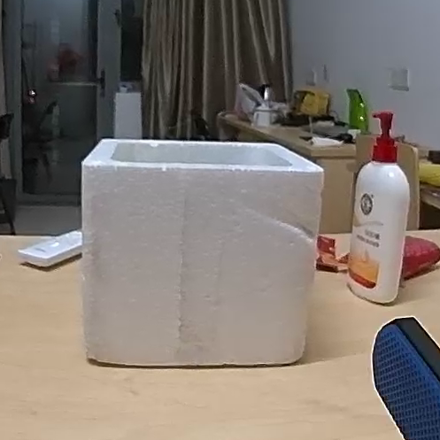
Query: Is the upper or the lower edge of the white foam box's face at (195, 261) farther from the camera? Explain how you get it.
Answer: Normal (right, down, forward): (0.12, 0.26, -0.96)
Result: Lower.
